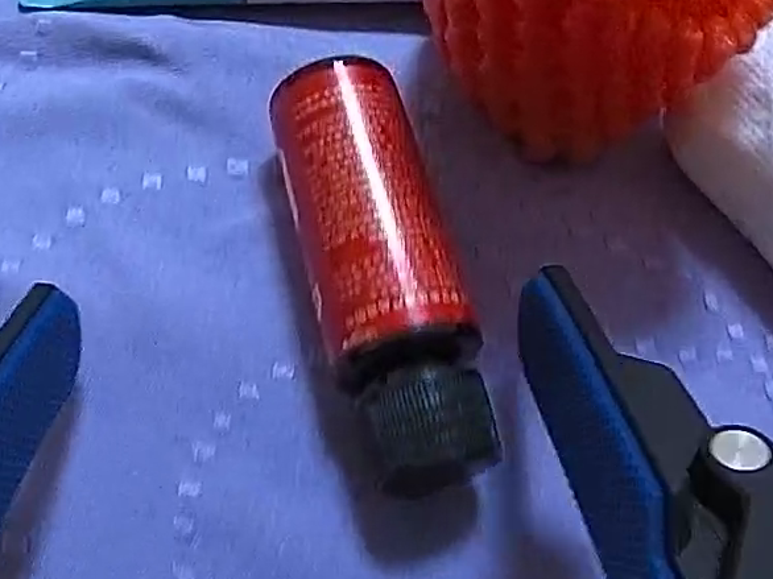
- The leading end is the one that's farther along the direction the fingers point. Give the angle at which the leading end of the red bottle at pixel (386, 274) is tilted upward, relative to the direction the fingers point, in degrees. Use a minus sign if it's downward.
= 39
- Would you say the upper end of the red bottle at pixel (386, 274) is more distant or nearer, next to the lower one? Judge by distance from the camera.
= More distant
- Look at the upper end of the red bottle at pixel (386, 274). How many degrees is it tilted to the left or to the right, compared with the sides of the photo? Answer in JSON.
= {"direction": "left", "degrees": 15}
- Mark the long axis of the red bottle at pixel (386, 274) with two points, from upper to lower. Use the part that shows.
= (328, 58) and (442, 489)
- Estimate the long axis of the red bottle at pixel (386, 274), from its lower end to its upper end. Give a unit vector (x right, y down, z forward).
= x=-0.24, y=-0.91, z=0.34
